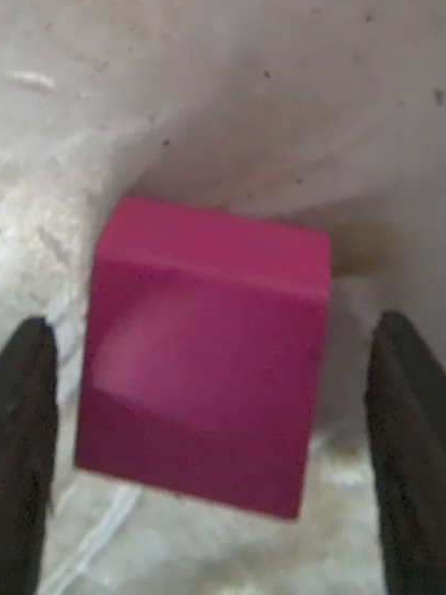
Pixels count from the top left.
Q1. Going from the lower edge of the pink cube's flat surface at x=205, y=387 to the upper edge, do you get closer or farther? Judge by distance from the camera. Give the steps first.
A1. Normal (right, down, forward): x=-0.14, y=0.51, z=-0.85
Result: closer

